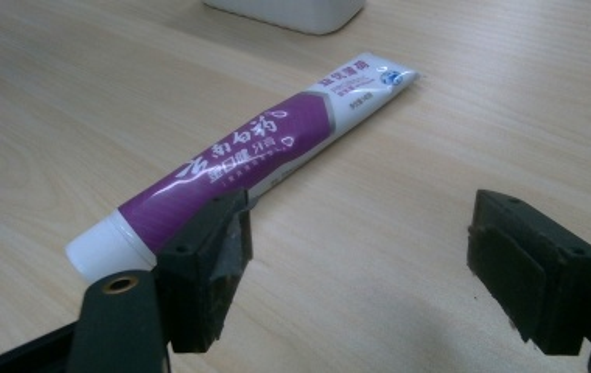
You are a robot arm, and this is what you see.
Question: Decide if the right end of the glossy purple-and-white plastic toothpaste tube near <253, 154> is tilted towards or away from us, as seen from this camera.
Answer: Away.

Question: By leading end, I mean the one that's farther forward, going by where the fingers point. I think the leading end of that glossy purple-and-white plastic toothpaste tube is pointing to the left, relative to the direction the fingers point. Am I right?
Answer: No.

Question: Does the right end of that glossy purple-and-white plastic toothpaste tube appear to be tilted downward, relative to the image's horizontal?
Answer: No.

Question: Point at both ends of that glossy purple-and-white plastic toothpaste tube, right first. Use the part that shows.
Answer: <408, 60> and <74, 264>

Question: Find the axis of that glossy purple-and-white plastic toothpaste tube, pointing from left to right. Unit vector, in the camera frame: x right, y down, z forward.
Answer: x=0.77, y=-0.54, z=0.35

